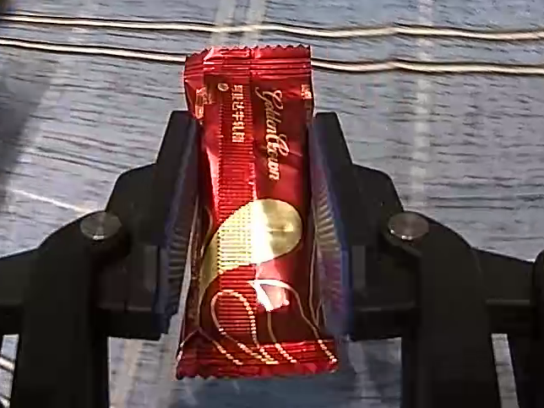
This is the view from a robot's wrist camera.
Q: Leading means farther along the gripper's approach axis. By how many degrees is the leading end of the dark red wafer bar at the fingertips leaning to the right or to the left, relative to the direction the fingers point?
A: 0 degrees
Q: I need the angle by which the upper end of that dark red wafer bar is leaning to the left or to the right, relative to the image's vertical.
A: 0 degrees
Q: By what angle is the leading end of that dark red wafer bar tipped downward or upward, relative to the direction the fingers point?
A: 30 degrees upward
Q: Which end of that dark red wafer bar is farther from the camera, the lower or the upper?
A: the upper end
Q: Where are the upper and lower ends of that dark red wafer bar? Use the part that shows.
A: x=252, y=46 and x=253, y=377
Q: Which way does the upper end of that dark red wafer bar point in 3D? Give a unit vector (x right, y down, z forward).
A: (-0.02, -0.93, 0.37)
